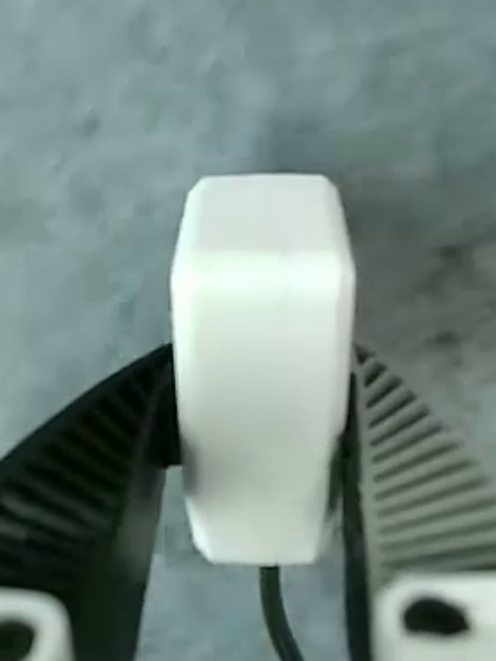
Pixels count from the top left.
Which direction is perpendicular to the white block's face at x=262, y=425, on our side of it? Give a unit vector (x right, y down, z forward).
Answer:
(-0.09, 0.58, -0.81)
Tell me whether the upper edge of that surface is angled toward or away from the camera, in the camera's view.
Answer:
Toward the camera.
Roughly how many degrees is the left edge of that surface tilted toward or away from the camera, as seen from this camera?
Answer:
Away from the camera by 6 degrees.
